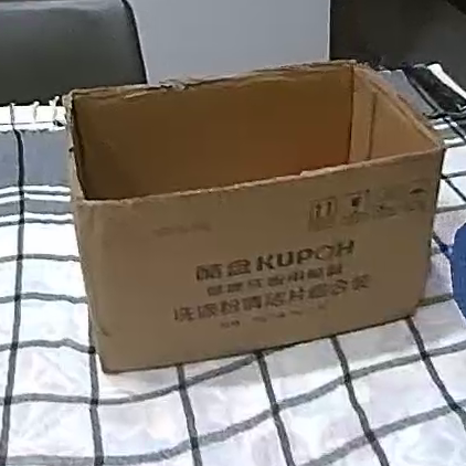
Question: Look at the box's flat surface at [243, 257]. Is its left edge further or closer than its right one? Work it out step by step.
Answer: Normal (right, down, forward): x=0.23, y=0.62, z=-0.75
Result: closer

